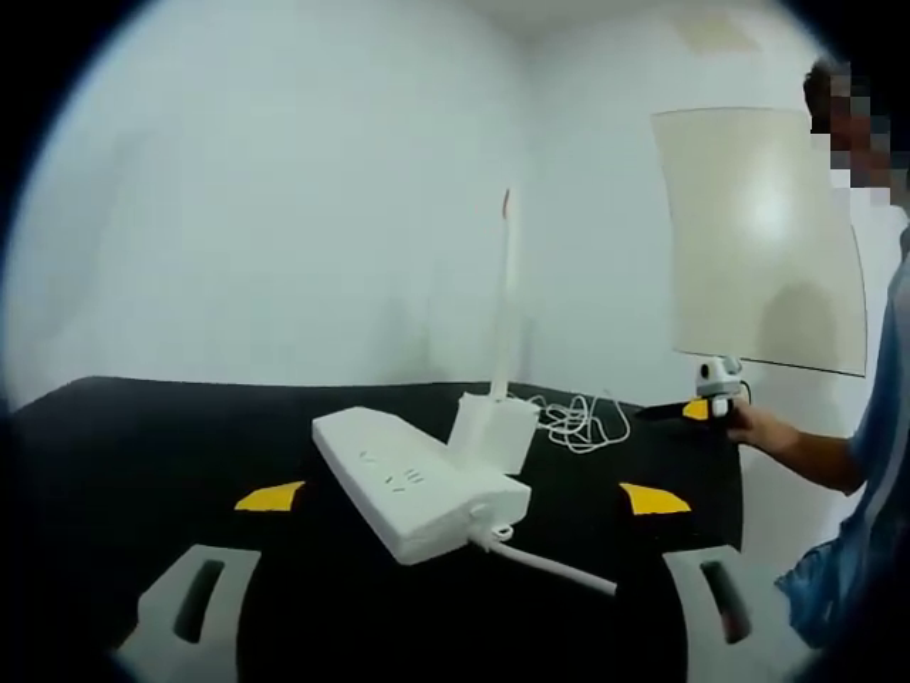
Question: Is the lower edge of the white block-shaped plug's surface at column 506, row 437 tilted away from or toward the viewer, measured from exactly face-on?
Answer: Away from the viewer

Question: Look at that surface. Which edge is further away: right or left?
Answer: The right edge

